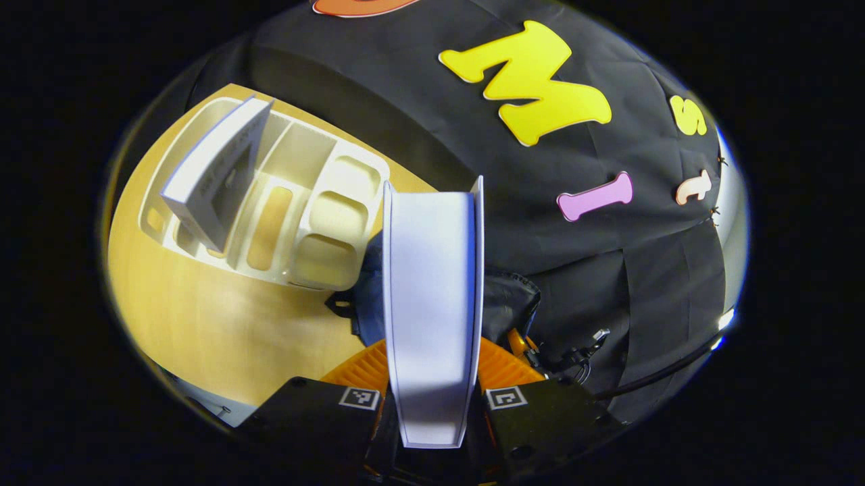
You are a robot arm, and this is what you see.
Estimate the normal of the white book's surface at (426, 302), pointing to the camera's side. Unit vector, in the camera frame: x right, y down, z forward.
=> x=0.03, y=-0.07, z=-1.00
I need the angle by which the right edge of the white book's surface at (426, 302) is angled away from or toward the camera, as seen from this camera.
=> 0°
